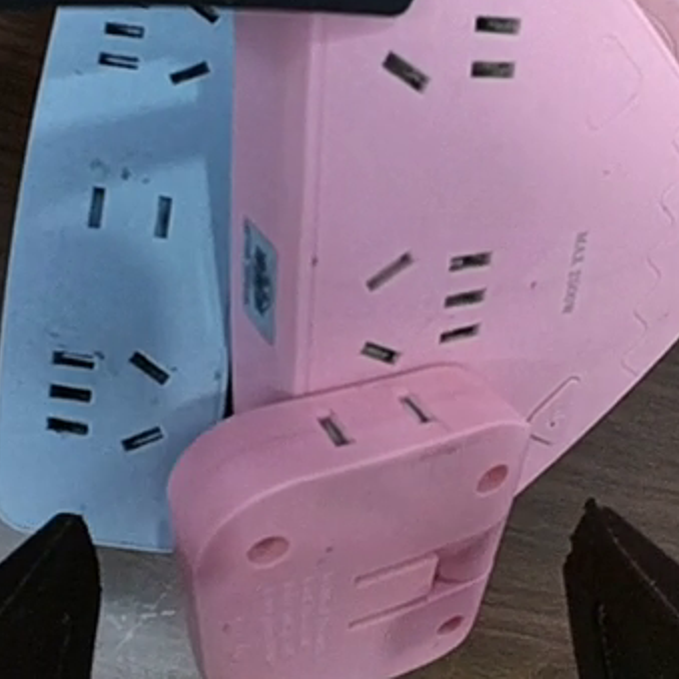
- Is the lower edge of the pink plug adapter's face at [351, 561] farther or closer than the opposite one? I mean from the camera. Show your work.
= Normal (right, down, forward): (0.41, 0.48, -0.77)
Result: farther
